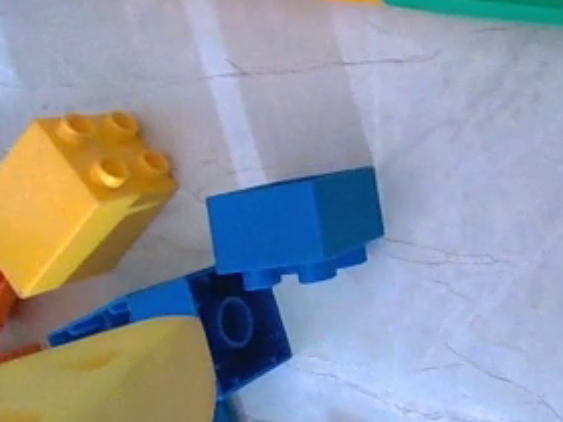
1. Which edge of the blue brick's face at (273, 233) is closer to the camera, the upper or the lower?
The upper edge
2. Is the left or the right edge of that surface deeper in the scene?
The left edge
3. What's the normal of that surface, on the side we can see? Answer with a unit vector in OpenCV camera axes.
(-0.54, 0.17, -0.82)
